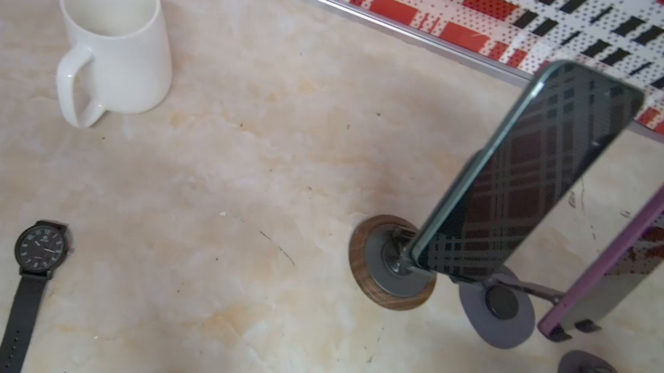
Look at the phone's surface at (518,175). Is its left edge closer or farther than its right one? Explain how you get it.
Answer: Normal (right, down, forward): [0.26, 0.41, -0.87]
Result: Closer.
